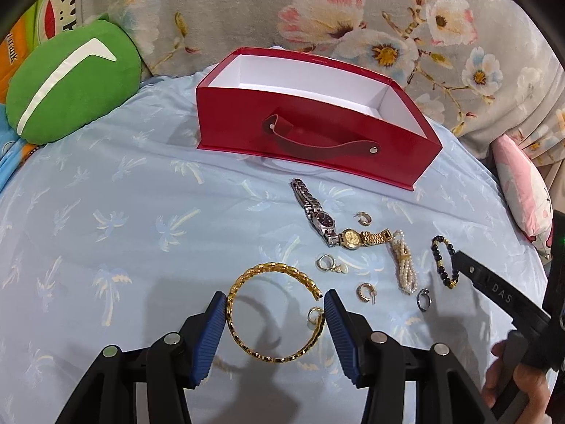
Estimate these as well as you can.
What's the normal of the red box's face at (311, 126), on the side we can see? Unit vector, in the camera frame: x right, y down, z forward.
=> (-0.08, 0.80, -0.60)
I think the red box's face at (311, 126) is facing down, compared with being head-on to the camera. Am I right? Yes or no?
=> Yes
